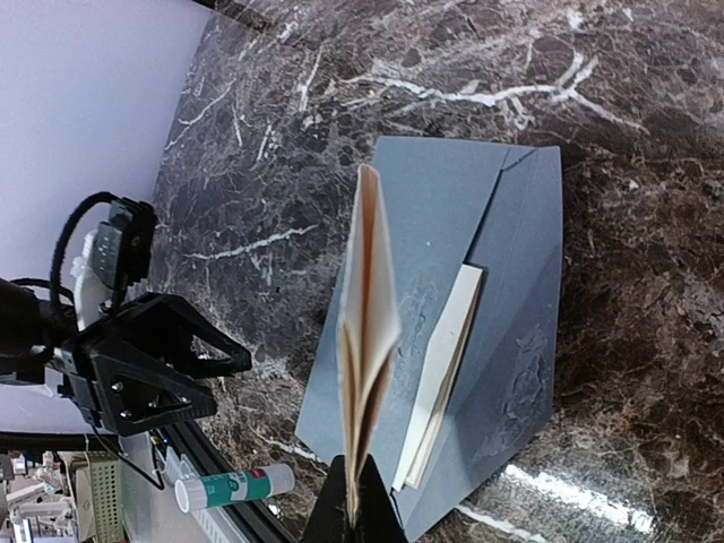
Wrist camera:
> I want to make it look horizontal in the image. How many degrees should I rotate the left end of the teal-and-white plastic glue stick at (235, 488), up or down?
Turn it up by 11 deg.
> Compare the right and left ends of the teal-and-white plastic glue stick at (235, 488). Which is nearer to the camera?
The left end.
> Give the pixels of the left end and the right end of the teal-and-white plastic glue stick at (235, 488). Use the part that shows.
(176, 497) and (294, 475)
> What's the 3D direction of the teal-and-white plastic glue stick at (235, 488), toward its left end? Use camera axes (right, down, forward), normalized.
[-0.69, -0.13, -0.71]
